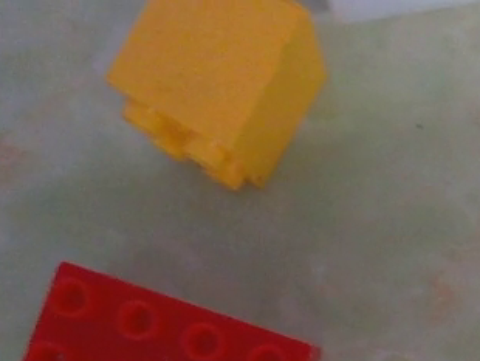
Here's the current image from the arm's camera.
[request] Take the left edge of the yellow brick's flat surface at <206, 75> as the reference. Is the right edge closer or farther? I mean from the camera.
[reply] Closer
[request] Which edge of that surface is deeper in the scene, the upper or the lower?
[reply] Upper
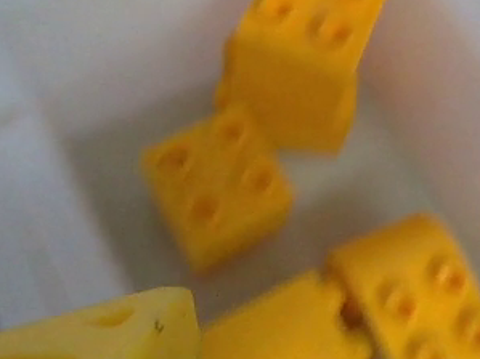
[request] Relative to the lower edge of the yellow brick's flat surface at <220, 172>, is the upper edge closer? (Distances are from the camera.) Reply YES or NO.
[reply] NO
